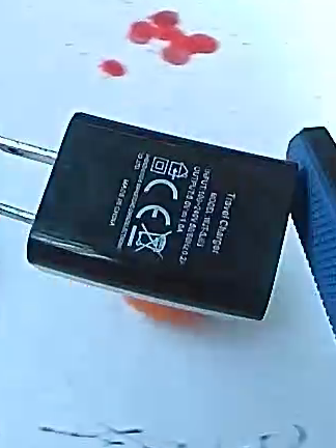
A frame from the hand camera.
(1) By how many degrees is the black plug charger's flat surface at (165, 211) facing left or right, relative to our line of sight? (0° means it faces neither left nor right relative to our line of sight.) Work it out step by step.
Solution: Normal (right, down, forward): [-0.01, -0.24, -0.97]
Result: 1° left.
